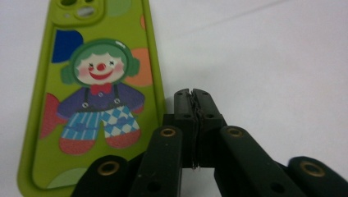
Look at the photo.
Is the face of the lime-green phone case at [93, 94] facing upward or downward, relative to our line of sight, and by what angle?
up by 27 degrees
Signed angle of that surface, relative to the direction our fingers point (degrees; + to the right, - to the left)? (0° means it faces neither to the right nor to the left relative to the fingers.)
4
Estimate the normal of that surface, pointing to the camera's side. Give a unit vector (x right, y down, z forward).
(0.05, -0.42, -0.91)
